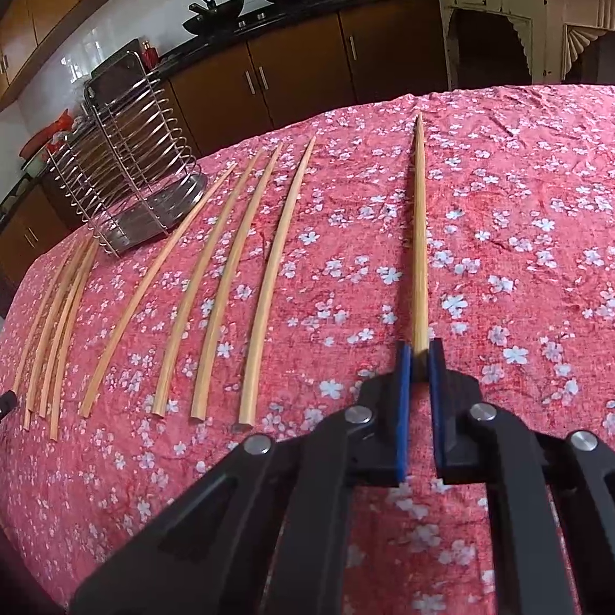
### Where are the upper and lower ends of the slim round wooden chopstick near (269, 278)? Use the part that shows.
(313, 136) and (246, 424)

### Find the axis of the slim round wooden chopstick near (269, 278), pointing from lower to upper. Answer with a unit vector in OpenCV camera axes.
[0.10, -0.82, 0.56]

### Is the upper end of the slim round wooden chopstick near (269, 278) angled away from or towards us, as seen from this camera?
away

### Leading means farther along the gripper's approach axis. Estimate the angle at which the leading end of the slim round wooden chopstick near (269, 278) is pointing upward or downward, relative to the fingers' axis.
up by 34 degrees

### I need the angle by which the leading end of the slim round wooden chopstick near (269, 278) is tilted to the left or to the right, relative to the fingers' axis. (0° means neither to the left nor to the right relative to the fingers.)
left by 7 degrees

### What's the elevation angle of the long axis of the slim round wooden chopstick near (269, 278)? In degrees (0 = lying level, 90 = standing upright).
1 degree

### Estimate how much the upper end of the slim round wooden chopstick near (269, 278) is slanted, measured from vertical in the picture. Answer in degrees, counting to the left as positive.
-13

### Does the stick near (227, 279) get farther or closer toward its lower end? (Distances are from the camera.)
closer

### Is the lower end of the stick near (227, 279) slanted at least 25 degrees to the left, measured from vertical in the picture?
nope

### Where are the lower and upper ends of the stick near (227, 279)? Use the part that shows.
(197, 419) and (280, 145)

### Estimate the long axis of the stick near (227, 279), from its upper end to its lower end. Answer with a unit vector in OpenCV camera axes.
[-0.09, 0.82, -0.57]

